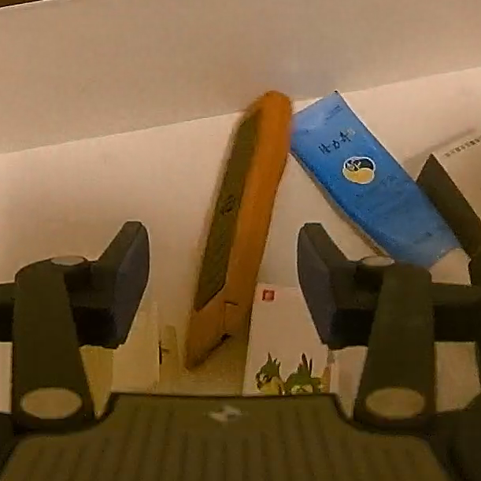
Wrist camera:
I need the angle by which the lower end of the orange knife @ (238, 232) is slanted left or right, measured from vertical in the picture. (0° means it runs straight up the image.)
14 degrees left
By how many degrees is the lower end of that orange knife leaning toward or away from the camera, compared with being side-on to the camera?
23 degrees toward the camera
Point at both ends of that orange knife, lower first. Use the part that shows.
(201, 372) and (274, 90)
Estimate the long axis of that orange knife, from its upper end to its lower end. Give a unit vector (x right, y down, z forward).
(-0.23, 0.90, -0.36)
